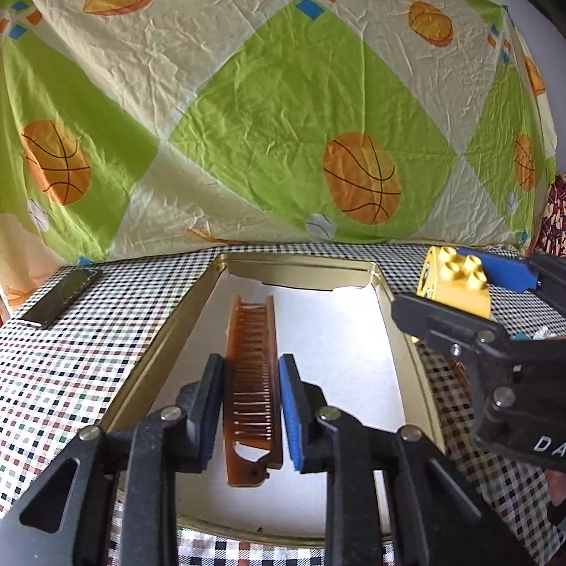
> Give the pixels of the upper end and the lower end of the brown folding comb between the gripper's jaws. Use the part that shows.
<250, 295> and <253, 487>
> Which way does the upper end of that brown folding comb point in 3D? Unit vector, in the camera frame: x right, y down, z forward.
(-0.10, -0.68, 0.72)
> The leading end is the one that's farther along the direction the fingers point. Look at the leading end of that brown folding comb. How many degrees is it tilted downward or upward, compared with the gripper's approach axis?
30 degrees upward
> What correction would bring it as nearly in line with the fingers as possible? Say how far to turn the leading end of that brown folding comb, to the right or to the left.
0 degrees
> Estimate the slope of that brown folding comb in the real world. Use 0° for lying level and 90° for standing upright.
15 degrees
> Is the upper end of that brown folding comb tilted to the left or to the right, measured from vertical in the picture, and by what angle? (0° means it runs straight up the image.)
1 degree to the left
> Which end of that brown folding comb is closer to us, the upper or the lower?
The lower end
